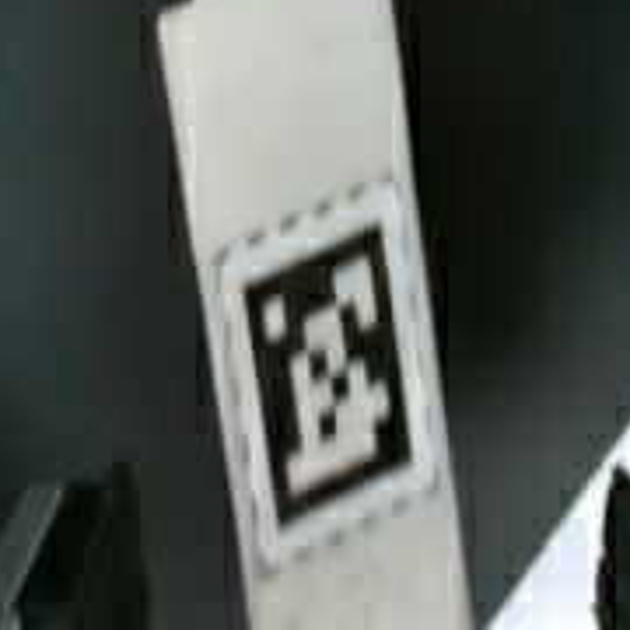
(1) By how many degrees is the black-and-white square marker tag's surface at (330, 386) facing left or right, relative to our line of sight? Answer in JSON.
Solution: {"direction": "right", "degrees": 3}
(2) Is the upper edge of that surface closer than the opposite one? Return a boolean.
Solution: True
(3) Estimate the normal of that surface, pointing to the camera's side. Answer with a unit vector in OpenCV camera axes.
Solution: x=0.02, y=0.18, z=-0.98
